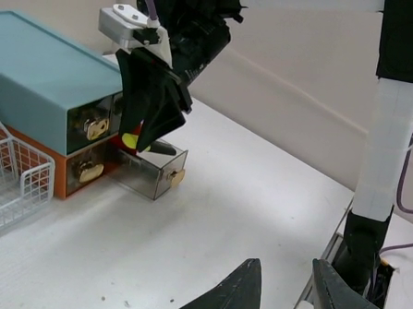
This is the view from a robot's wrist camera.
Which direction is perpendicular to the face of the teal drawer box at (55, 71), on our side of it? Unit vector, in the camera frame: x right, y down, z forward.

x=0.26, y=-0.82, z=-0.52

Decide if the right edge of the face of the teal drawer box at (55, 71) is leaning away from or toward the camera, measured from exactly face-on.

away from the camera

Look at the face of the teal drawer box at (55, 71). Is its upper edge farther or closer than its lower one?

farther

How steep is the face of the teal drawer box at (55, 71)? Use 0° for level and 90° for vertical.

1°

